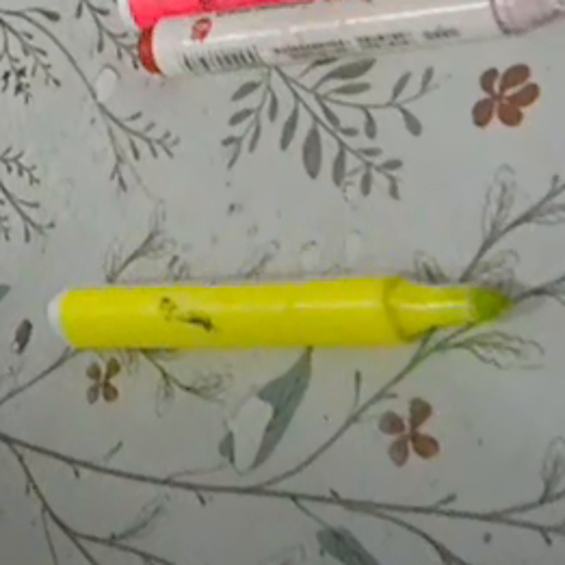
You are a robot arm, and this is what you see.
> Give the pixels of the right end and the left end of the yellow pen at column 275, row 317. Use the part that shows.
column 508, row 311 and column 55, row 322
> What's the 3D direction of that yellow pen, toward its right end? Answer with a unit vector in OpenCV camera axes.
[0.89, -0.06, -0.45]
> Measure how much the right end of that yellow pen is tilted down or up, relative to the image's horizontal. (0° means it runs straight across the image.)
Up by 1°
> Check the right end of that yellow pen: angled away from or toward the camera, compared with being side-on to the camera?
Toward
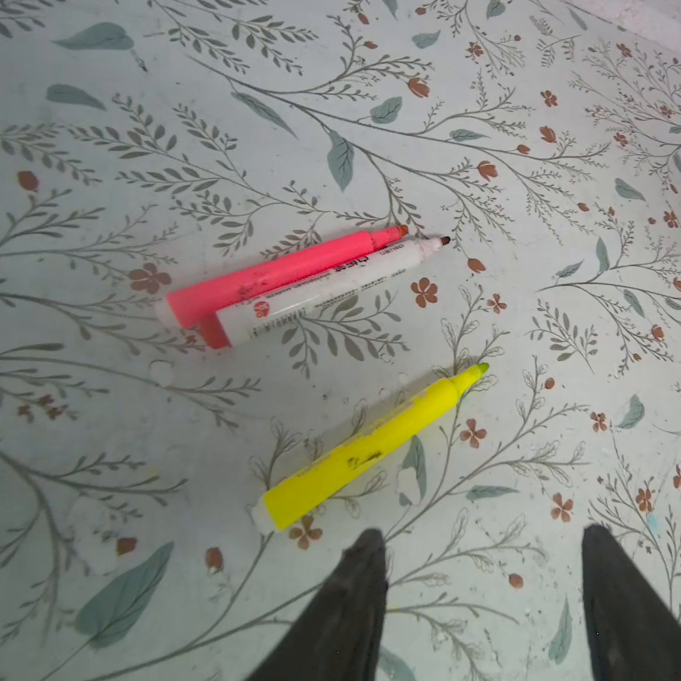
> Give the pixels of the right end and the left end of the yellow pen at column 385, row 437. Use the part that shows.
column 488, row 365 and column 256, row 525
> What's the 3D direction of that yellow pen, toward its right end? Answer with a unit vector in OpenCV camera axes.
[0.87, -0.44, 0.23]
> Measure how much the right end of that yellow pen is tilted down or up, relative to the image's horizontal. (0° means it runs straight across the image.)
Up by 35°
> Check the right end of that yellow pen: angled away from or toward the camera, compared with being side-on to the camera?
Away
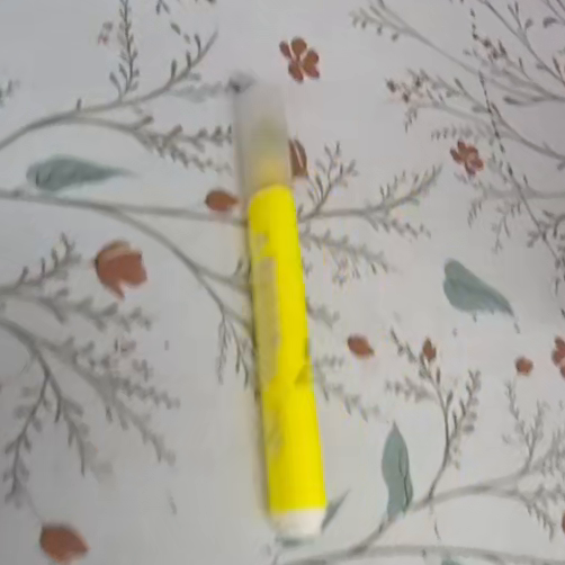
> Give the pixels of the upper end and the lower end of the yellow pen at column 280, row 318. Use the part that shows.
column 259, row 87 and column 299, row 539
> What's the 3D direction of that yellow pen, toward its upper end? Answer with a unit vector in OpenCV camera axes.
[-0.09, -0.89, 0.45]
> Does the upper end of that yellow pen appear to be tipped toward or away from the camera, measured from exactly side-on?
Away
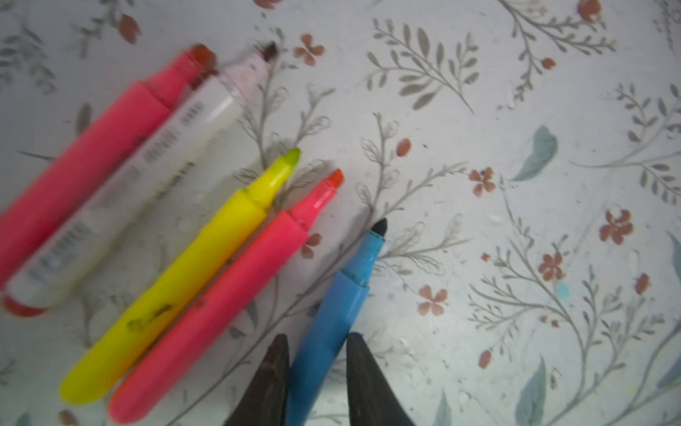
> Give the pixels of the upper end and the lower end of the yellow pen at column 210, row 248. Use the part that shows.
column 299, row 150 and column 70, row 403
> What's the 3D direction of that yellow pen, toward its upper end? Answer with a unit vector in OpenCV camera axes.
[0.67, -0.73, 0.11]
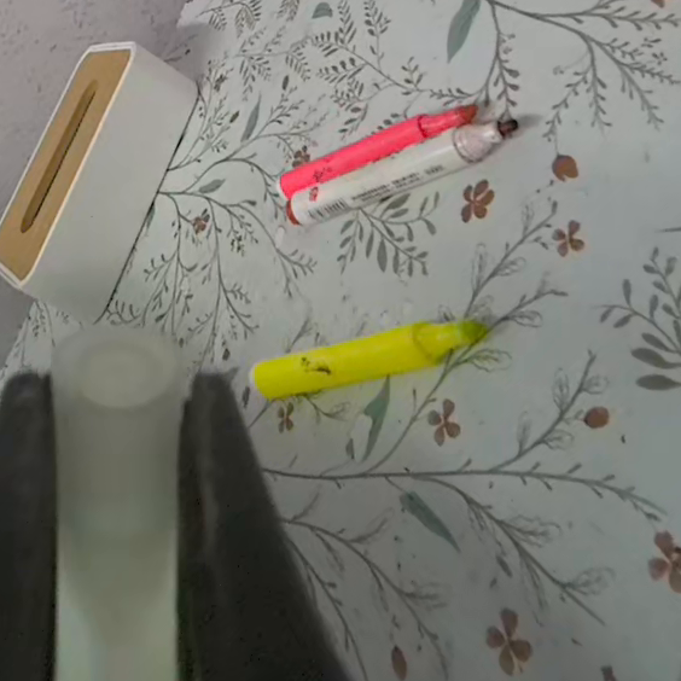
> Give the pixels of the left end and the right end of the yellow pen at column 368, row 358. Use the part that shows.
column 252, row 385 and column 488, row 329
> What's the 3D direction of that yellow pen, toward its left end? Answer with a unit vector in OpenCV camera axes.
[-0.73, 0.21, 0.65]
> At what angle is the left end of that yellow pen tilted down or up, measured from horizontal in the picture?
Down by 13°
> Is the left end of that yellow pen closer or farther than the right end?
Farther
